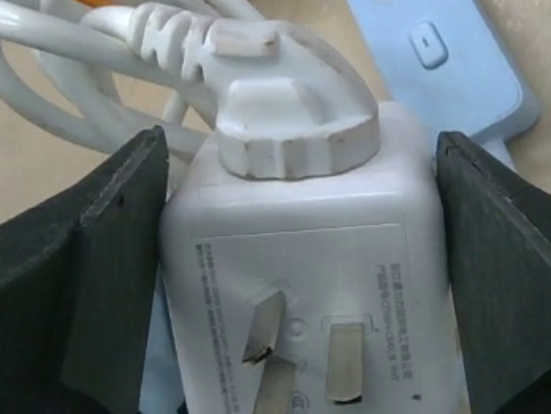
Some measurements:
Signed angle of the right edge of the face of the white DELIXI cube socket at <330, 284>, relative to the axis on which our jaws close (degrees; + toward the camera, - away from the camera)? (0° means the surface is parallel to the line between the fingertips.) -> 4
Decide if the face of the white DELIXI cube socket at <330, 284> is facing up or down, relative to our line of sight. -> Down.
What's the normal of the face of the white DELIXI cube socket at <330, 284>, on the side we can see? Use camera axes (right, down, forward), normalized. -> x=-0.12, y=0.44, z=-0.89
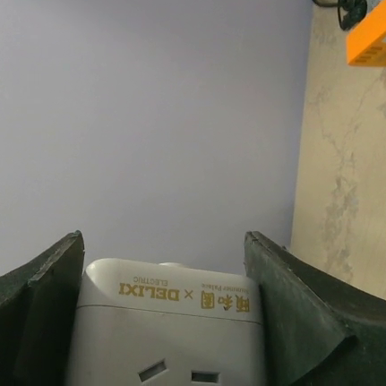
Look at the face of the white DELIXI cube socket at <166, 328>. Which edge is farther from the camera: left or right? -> The right edge.
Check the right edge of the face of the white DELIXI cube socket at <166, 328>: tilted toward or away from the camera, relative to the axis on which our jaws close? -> Away from the camera.
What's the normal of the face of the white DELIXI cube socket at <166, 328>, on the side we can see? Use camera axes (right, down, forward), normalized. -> x=0.20, y=-0.38, z=-0.90
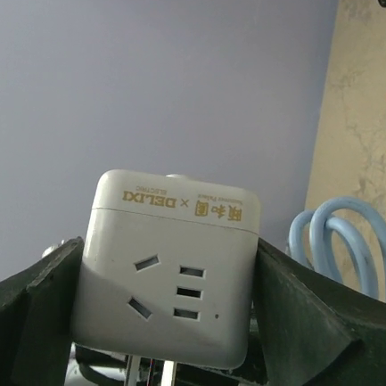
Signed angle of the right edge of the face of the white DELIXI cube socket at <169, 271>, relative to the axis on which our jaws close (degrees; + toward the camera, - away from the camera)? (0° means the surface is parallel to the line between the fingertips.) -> -1
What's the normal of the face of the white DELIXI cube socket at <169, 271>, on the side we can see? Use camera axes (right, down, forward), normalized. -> x=0.07, y=-0.19, z=-0.98
